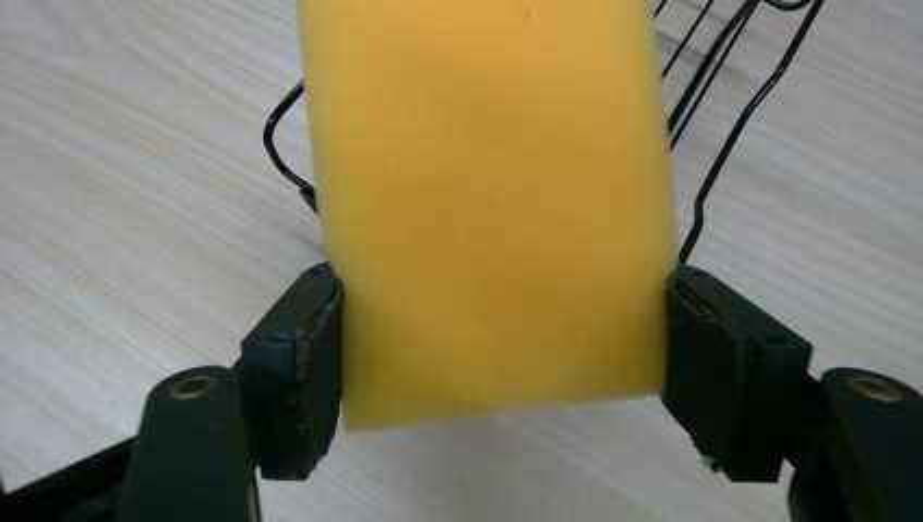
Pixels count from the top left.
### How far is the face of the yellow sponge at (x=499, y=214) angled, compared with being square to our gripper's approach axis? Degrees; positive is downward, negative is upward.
-15

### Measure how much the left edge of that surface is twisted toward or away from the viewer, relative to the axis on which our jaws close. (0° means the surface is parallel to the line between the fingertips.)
1° toward.

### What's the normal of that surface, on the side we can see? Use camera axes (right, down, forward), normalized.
x=0.02, y=0.06, z=-1.00

